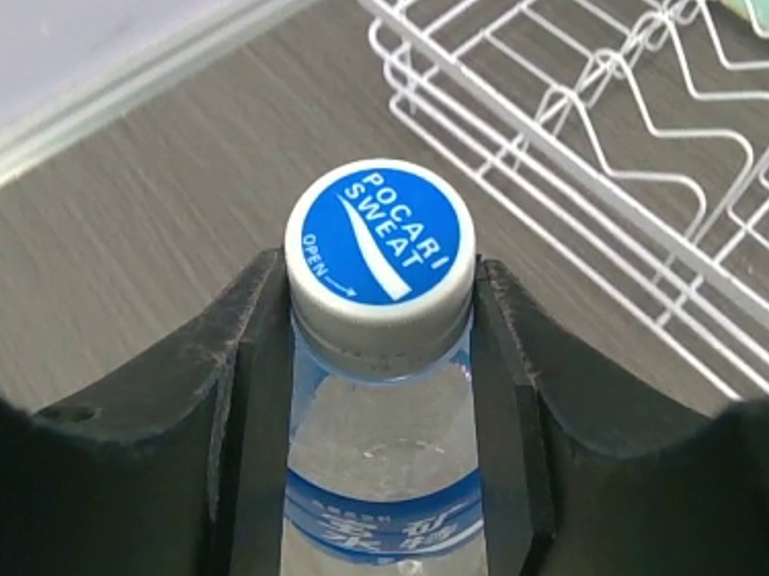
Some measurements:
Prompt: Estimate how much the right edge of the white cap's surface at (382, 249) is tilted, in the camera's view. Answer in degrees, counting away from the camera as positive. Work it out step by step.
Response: Normal (right, down, forward): x=0.01, y=-0.44, z=-0.90
Result: 0

